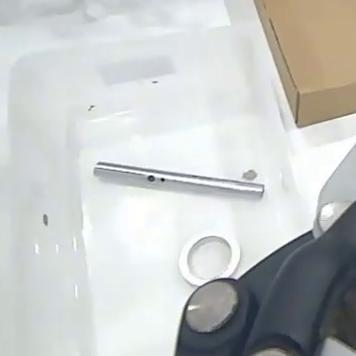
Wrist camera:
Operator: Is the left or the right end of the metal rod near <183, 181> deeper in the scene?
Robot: left
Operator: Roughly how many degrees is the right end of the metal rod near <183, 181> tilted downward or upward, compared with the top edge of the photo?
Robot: down by 7°
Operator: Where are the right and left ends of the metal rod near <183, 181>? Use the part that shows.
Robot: <265, 190> and <92, 170>
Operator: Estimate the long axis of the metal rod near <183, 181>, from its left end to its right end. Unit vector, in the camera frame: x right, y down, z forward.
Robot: [0.94, 0.18, -0.29]
